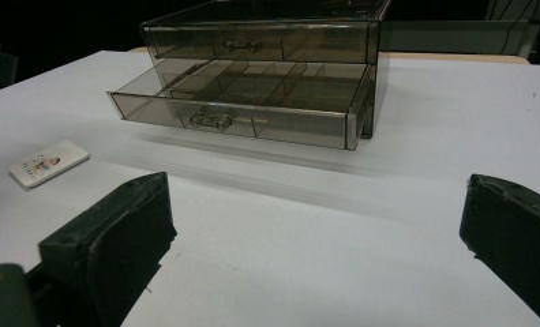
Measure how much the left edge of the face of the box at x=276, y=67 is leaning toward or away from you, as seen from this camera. 25 deg away from me
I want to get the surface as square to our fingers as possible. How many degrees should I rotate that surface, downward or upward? turn it 19 deg upward
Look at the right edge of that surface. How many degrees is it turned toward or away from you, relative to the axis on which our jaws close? 22 deg toward me
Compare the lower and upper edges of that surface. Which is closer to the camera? the upper edge
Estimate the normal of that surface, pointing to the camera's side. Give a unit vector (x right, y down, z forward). [-0.42, 0.56, -0.72]
